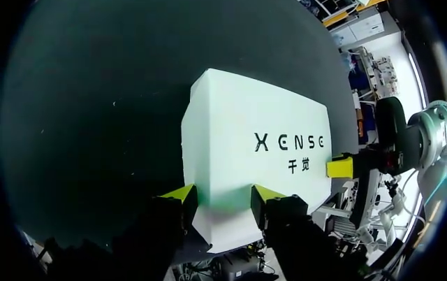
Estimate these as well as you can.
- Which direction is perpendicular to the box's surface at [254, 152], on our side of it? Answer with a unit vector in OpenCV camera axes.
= (0.45, -0.06, -0.89)
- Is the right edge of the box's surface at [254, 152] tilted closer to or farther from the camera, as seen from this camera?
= Farther
